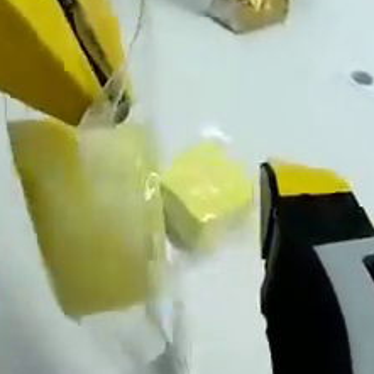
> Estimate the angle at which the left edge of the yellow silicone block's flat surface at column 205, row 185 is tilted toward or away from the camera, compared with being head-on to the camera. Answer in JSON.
{"direction": "toward", "degrees": 10}
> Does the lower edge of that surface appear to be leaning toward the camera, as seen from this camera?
yes
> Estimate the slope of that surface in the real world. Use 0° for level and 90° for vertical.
1 degree
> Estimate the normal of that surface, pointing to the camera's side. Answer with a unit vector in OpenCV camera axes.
(0.10, -0.63, -0.77)
